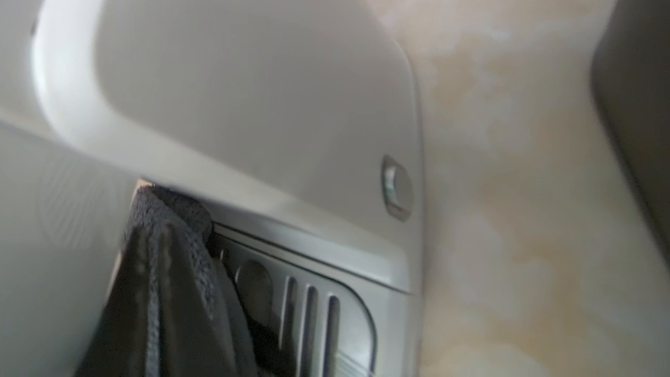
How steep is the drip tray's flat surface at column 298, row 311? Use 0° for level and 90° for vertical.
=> 3 degrees
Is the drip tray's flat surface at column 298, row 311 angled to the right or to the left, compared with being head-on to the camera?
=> to the left
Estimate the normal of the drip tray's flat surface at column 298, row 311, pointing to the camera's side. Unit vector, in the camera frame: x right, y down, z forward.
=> x=-0.26, y=-0.12, z=-0.96
